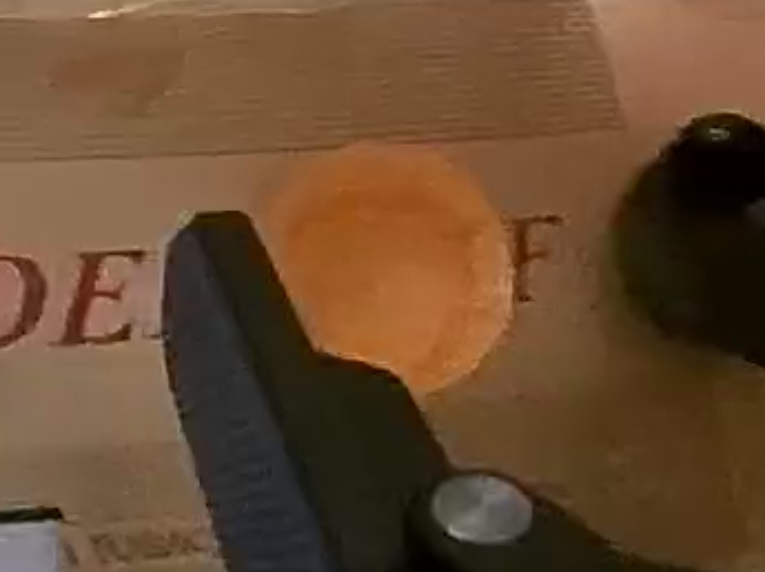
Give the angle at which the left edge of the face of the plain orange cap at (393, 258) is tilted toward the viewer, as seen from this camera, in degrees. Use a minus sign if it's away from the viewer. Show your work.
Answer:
Normal (right, down, forward): [0.29, -0.18, -0.94]
Result: 17
